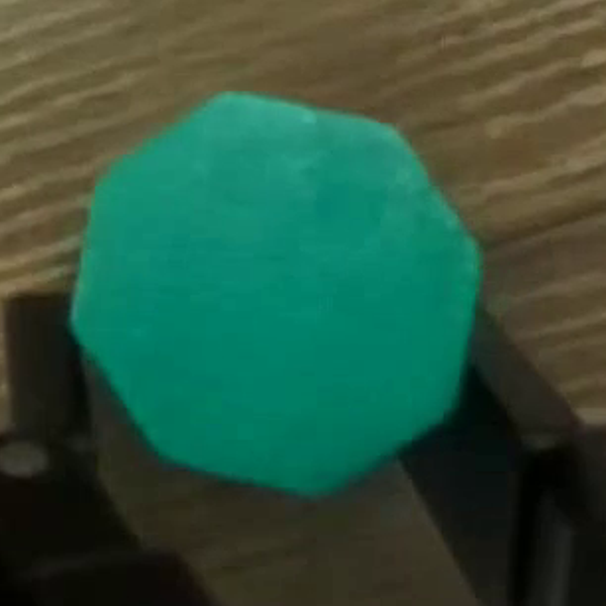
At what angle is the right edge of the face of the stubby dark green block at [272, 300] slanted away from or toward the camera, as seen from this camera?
Away by 4°
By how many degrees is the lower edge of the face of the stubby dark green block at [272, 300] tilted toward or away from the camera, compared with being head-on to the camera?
Toward by 2°
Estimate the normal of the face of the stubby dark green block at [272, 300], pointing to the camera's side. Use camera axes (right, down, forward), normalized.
x=0.09, y=-0.03, z=-1.00
